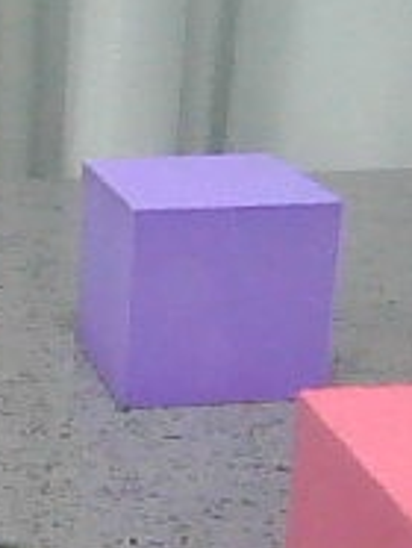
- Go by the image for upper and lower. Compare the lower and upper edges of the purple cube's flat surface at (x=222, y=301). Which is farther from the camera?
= Lower.
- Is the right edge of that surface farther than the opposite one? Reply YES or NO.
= YES
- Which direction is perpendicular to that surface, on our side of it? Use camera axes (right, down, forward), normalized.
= (0.33, 0.33, -0.89)
